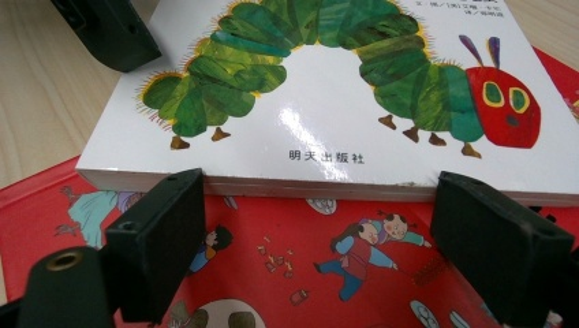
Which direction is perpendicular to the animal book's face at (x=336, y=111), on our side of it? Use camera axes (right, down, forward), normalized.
[0.03, -0.50, -0.86]
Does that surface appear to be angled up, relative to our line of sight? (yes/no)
Yes.
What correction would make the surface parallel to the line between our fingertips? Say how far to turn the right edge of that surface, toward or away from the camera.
Turn it 1° toward the camera.
